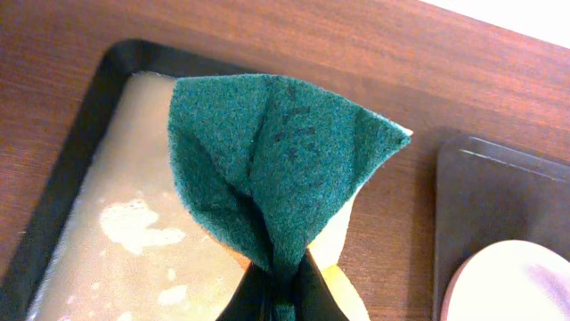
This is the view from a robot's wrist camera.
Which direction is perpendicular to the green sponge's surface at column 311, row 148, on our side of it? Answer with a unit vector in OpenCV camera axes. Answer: [-0.02, -0.12, -0.99]
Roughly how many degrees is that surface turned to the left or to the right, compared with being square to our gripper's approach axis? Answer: 2 degrees to the left.
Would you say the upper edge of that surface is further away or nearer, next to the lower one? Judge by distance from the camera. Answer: Further away.
